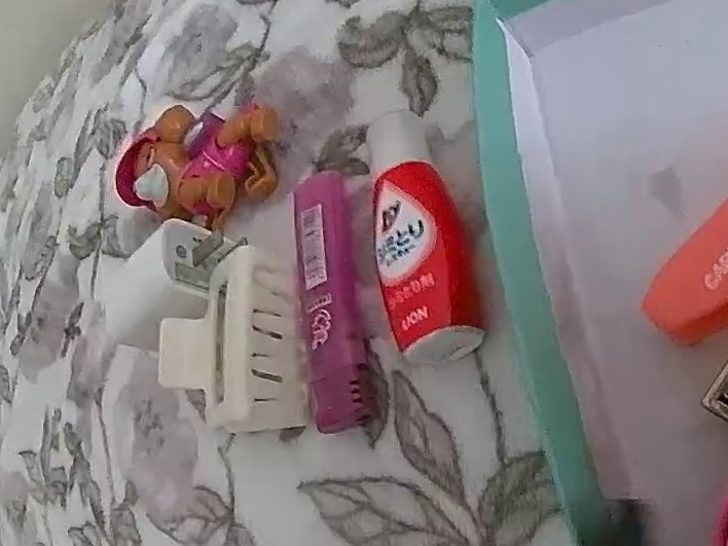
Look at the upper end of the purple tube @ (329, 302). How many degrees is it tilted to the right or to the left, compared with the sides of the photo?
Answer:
4° left.
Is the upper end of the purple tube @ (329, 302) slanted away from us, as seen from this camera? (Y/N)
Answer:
Y
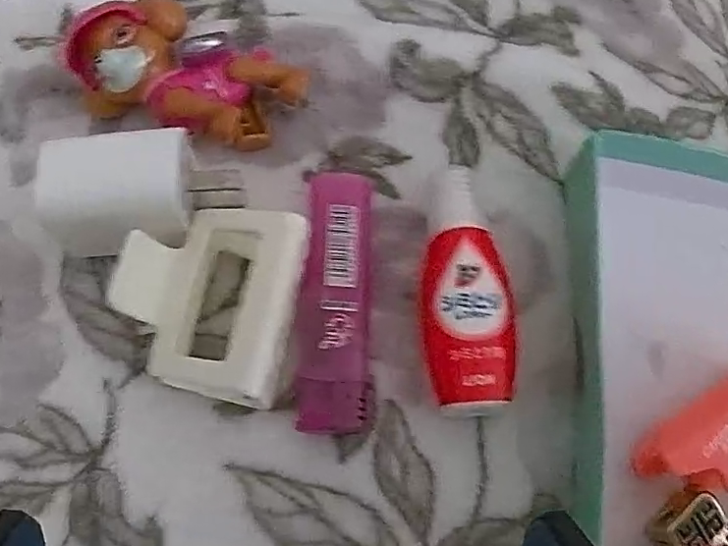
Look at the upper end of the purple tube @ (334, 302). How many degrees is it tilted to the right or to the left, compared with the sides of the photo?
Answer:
2° right.
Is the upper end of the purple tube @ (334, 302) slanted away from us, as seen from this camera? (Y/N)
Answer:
Y
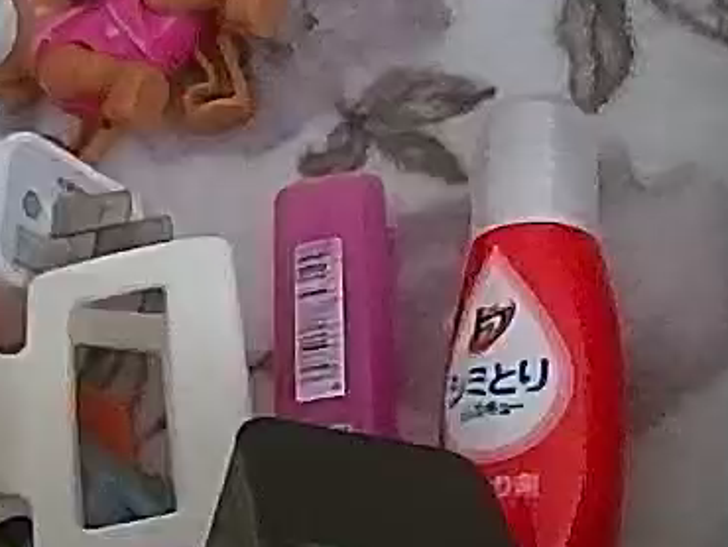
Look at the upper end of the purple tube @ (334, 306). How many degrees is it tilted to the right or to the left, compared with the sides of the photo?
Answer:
1° left.
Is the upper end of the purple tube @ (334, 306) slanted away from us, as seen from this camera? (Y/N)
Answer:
Y
